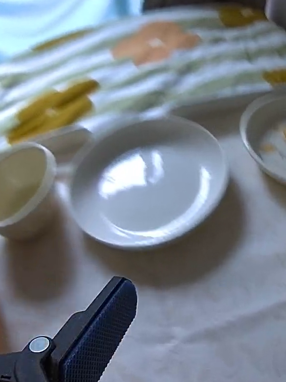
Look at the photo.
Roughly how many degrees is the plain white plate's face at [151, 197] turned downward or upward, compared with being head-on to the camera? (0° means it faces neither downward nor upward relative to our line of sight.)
Up by 37°
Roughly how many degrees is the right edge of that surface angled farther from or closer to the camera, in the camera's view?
Closer by 13°
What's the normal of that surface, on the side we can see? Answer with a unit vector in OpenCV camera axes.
(-0.20, -0.60, -0.77)
